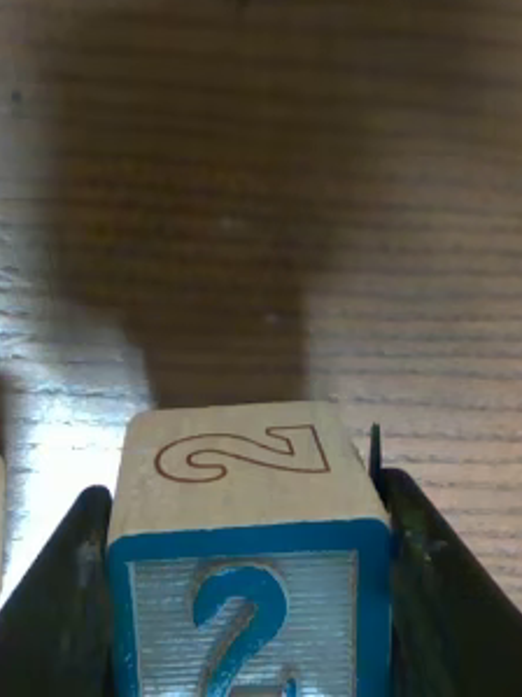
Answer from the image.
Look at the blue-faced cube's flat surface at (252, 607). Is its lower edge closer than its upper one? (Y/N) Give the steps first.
Normal (right, down, forward): x=0.14, y=0.34, z=-0.93
Result: N
